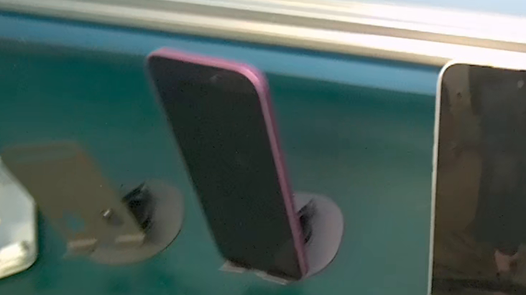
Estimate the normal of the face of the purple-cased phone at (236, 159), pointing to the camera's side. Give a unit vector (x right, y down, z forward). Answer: (-0.51, 0.50, -0.70)
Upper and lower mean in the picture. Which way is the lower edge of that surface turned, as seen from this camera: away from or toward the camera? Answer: away
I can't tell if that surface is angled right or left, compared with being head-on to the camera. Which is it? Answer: left
